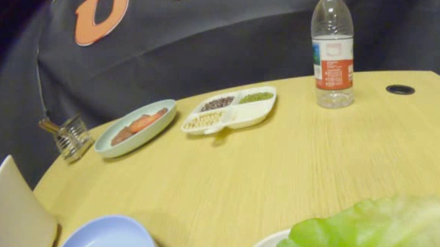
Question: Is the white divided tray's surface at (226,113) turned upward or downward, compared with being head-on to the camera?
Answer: up

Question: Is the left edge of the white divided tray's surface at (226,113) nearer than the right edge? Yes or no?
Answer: no

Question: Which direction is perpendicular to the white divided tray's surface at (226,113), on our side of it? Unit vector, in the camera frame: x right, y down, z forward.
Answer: [-0.31, -0.87, -0.40]

